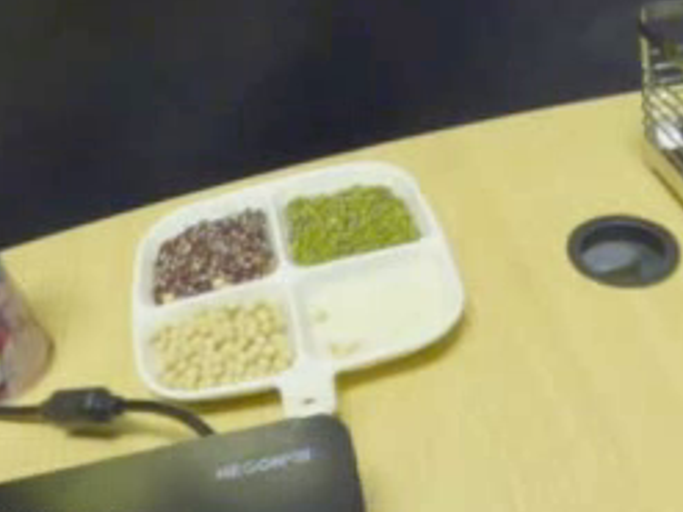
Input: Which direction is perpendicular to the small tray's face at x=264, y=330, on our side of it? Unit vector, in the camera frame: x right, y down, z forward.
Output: (-0.27, -0.75, -0.61)
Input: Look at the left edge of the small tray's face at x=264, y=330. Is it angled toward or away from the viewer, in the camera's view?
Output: Away.
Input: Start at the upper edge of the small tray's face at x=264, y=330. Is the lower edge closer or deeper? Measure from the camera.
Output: Closer.
